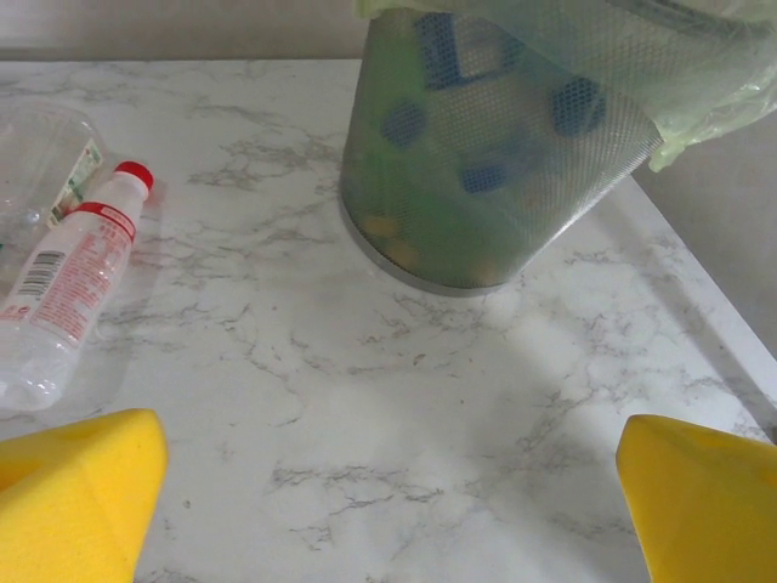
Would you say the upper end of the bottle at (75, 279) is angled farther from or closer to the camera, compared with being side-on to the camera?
Farther.
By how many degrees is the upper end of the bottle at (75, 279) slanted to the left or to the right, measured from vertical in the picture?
Right by 27 deg.
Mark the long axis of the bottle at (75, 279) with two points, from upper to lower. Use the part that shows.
(135, 162) and (7, 410)
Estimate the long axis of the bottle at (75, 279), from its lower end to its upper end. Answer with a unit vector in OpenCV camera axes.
(-0.03, -0.77, 0.63)
